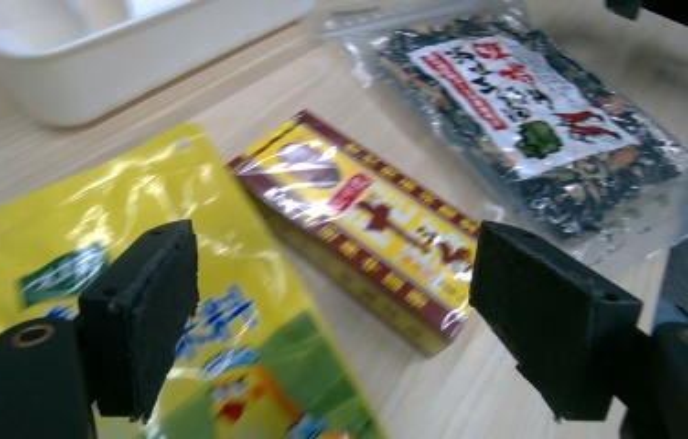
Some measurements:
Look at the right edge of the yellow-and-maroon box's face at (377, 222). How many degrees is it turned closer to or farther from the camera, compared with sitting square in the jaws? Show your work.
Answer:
Normal (right, down, forward): (0.21, -0.56, -0.80)
Line between the fingertips: (0.99, 0.01, 0.11)
Result: 7° farther from the camera.
